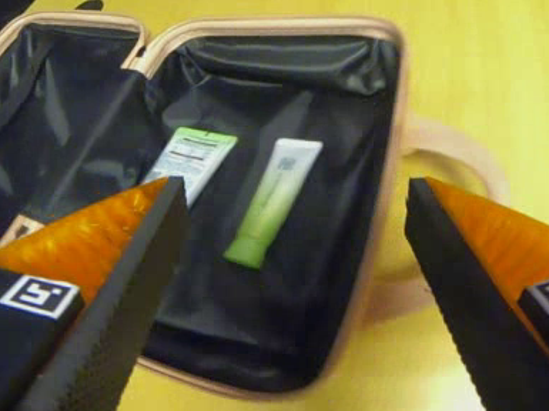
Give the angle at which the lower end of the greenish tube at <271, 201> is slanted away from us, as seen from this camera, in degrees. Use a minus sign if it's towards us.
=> -15
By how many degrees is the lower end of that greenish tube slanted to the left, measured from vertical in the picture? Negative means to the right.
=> 25
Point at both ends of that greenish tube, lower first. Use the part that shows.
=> <240, 265> and <301, 136>
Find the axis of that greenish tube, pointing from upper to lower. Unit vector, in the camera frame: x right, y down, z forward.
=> [-0.35, 0.90, -0.24]
